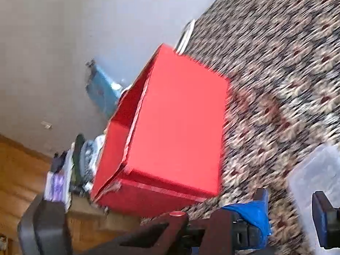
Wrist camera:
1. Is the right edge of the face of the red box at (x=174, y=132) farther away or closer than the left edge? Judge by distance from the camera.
farther away
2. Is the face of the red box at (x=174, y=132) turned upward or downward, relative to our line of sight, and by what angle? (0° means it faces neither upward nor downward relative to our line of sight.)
up by 23 degrees
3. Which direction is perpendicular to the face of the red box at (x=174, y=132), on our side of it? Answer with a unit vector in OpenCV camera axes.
x=0.42, y=-0.36, z=-0.83
